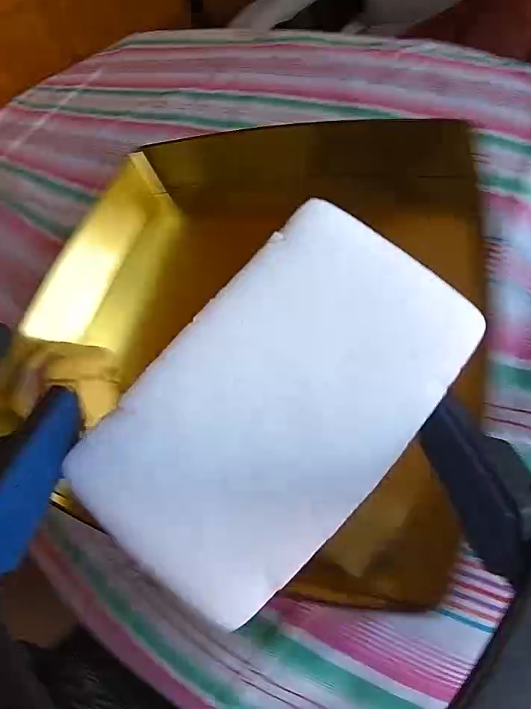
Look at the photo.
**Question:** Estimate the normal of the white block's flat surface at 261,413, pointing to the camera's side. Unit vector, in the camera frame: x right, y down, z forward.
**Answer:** [-0.09, -0.22, -0.97]

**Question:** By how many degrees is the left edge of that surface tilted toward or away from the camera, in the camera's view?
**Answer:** Away by 5°

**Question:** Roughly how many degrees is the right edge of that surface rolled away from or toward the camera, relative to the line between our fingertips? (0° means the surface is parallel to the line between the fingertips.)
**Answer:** Toward by 7°

